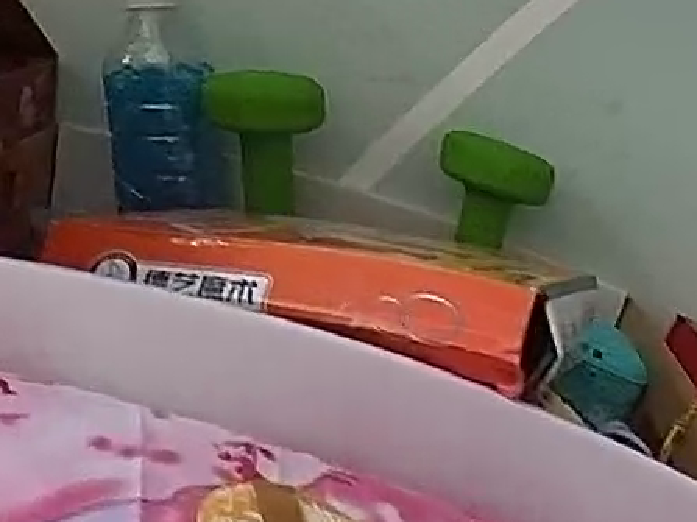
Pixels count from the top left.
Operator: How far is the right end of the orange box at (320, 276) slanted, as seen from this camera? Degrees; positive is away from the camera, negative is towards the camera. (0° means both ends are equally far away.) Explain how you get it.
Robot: Ends: right (588, 355); left (44, 232)
Axis, left to right (right, down, forward): (0.90, 0.17, -0.39)
Result: -27
